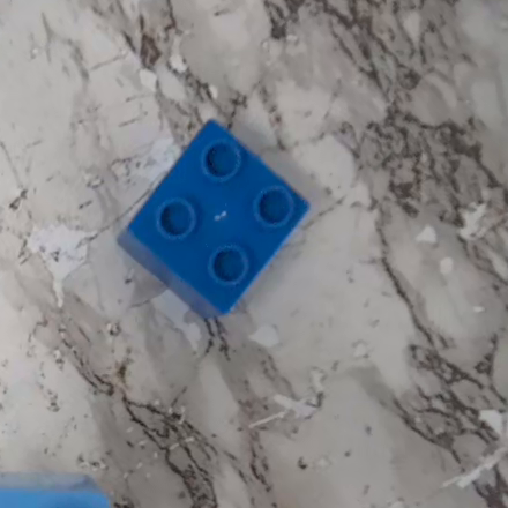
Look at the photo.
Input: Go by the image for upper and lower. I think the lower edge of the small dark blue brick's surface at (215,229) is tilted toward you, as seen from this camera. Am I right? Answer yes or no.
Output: yes
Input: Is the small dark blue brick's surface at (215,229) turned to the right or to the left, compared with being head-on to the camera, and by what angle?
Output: right by 15°
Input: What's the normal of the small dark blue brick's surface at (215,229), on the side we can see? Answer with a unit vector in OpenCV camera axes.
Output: (0.30, -0.11, -0.95)
